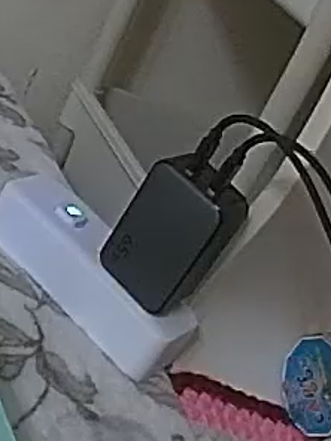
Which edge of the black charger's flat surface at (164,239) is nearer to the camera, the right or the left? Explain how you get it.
Normal (right, down, forward): x=-0.43, y=0.19, z=-0.88
Result: Right

